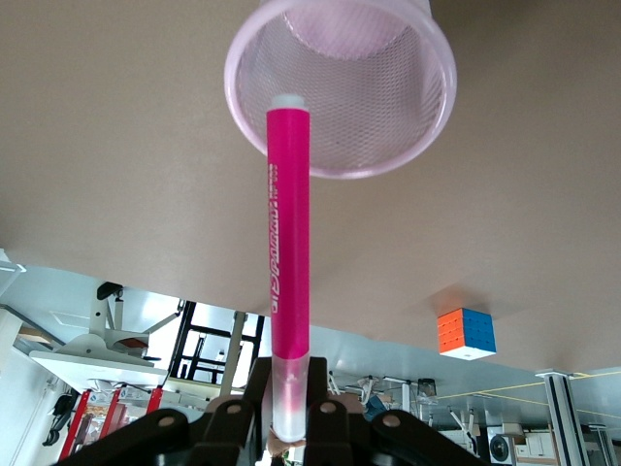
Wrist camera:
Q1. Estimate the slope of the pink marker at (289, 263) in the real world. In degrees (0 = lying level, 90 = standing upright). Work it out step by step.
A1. Ends: lower (291, 441); upper (287, 94)
Axis, upper to lower (right, down, forward): (0.00, 0.97, 0.23)
Up: (-0.09, 0.85, -0.52)
Result: 45°.

